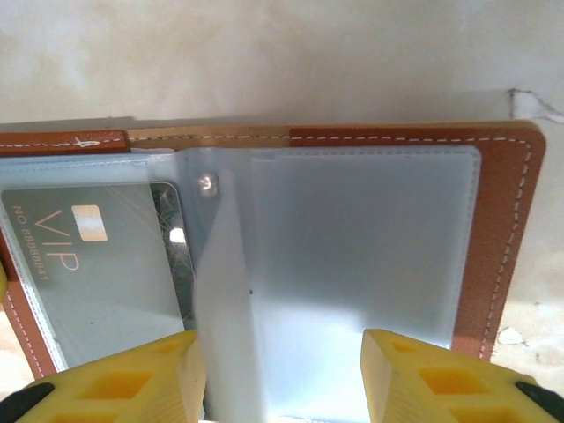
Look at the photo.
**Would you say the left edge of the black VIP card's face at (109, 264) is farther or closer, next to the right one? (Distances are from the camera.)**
farther

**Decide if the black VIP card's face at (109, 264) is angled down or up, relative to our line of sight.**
down

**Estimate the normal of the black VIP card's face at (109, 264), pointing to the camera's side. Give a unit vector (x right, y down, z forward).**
(-0.10, 0.39, -0.92)

